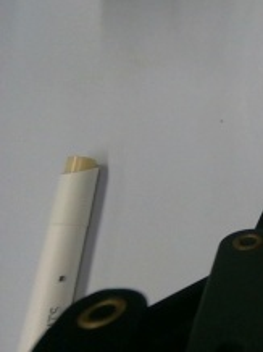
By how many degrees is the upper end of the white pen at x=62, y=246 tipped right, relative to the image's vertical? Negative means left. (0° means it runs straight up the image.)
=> 12
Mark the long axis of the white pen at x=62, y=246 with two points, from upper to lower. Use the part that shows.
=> x=81, y=157 and x=39, y=348
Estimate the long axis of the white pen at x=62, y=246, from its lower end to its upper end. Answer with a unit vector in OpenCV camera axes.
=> (0.13, -0.97, 0.21)
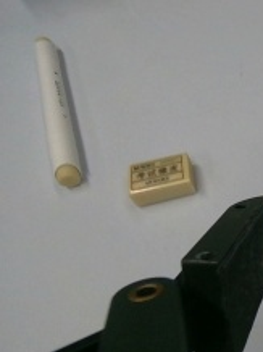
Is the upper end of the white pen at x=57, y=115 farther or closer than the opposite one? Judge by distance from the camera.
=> Farther.
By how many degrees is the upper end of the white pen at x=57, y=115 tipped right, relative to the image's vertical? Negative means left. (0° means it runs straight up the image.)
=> -10
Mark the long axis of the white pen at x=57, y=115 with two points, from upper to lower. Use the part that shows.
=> x=43, y=37 and x=69, y=187
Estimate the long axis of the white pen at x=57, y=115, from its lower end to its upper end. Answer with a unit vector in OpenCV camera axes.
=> (-0.17, -0.71, 0.69)
